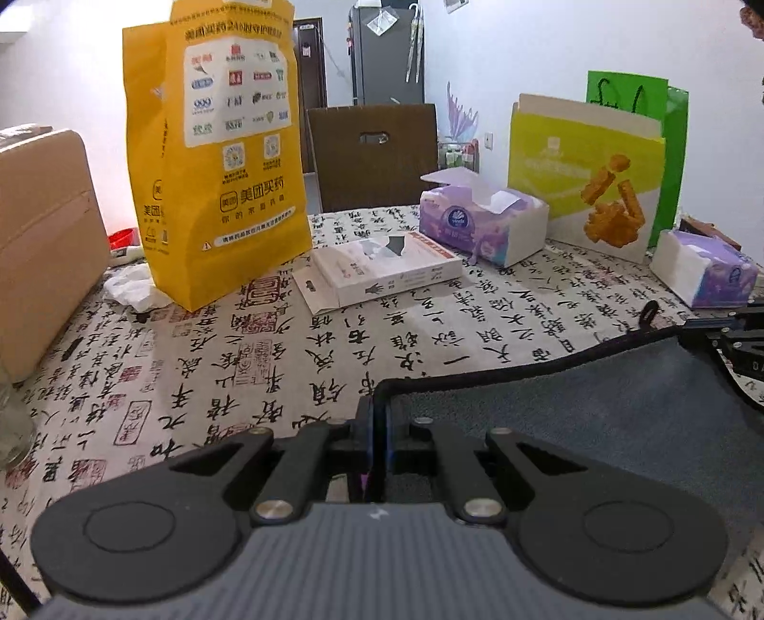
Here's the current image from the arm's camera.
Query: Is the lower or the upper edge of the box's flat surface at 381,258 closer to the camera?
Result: lower
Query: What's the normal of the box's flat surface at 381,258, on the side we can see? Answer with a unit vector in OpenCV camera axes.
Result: [-0.02, -0.83, -0.56]
